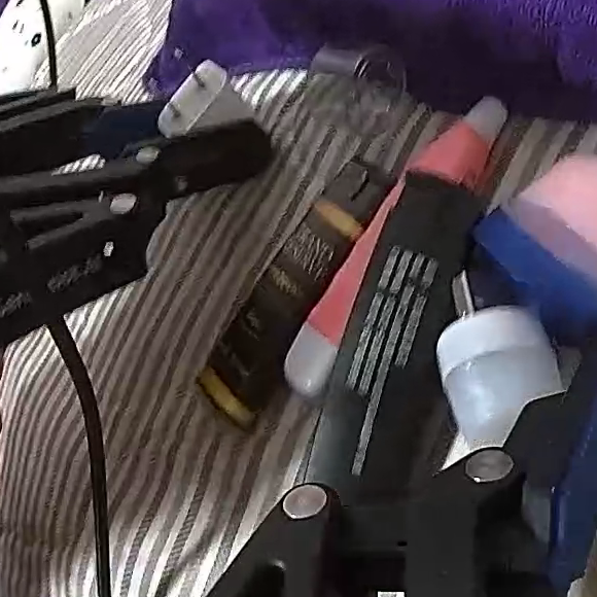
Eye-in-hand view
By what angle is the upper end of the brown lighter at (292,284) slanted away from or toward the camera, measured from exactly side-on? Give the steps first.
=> Ends: upper (378,161); lower (217,413)
Axis, lower to upper (right, down, forward): [0.58, -0.81, 0.03]
Result: away by 2°
